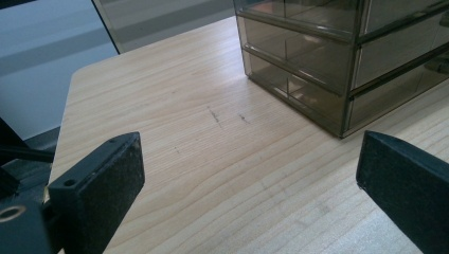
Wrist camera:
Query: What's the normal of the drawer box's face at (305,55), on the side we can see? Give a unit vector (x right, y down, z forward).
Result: x=-0.88, y=0.42, z=-0.23
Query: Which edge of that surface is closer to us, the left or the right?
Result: The right edge
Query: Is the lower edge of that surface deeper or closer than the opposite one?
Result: Deeper
